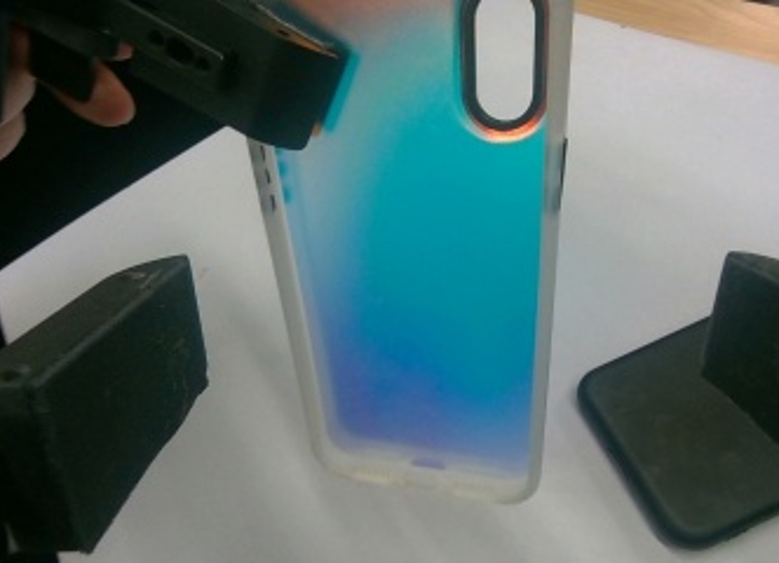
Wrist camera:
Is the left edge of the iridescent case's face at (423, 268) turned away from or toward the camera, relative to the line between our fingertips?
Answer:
away
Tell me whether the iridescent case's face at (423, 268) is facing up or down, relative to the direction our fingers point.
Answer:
down
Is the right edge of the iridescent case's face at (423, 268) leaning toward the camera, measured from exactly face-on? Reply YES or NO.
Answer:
YES
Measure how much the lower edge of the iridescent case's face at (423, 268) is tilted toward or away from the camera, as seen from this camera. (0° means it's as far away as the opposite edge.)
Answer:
away by 27°
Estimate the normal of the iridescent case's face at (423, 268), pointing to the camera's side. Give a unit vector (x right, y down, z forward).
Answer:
(-0.31, 0.46, -0.83)
